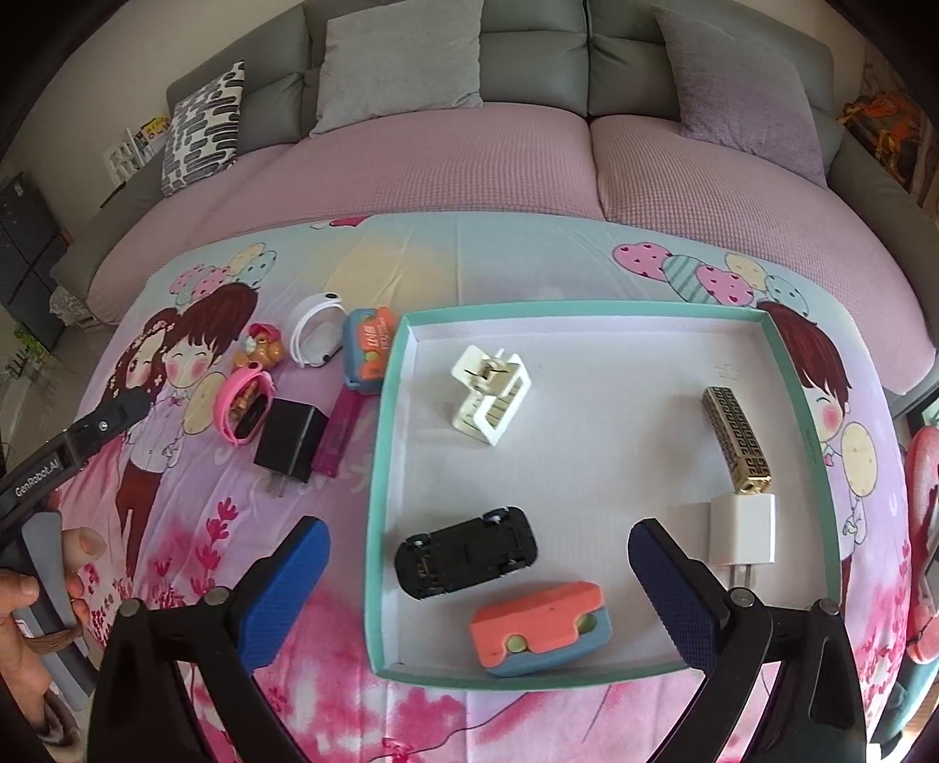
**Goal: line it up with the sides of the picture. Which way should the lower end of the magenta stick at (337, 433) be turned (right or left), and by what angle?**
turn it 20 deg right

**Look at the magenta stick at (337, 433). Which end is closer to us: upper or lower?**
the lower end

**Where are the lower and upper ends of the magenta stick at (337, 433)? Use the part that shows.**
(322, 476) and (354, 389)

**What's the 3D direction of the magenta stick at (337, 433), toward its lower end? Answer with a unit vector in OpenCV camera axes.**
[-0.19, 0.81, -0.55]

